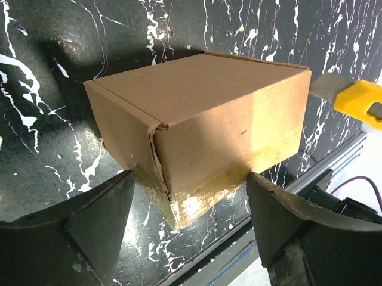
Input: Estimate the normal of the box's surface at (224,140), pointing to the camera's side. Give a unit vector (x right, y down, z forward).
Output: x=0.59, y=0.38, z=-0.71
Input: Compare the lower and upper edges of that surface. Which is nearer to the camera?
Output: the upper edge
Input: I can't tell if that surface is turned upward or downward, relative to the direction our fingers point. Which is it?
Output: upward
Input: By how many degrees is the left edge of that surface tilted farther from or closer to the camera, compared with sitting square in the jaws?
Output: closer to the camera by 36 degrees
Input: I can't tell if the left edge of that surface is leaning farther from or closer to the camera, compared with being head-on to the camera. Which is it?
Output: closer to the camera
